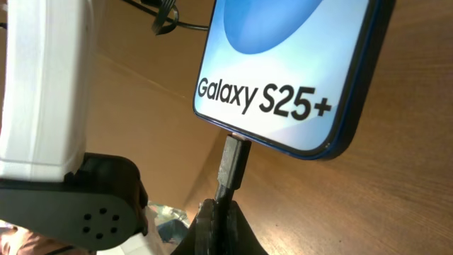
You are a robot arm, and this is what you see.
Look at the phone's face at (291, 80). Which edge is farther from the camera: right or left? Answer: The left edge.
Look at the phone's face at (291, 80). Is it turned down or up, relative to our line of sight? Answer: Up.
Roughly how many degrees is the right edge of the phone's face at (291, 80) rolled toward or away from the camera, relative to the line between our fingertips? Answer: Toward the camera by 50 degrees.
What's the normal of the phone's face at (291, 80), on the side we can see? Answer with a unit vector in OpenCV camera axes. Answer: (-0.76, -0.13, -0.64)
